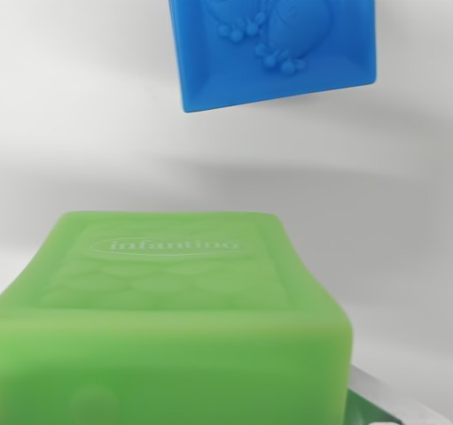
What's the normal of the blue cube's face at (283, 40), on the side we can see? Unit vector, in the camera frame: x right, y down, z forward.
x=0.07, y=0.24, z=-0.97
